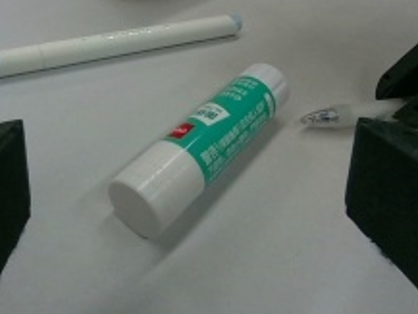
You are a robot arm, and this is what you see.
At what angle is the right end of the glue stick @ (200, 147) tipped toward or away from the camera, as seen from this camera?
Away by 38°

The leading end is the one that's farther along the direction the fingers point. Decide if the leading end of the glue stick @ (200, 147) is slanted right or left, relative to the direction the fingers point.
Right

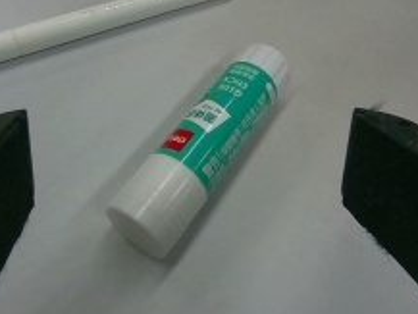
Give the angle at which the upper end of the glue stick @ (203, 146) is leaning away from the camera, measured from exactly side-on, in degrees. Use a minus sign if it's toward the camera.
31

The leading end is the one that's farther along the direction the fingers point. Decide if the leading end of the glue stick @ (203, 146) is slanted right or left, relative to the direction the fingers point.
Right

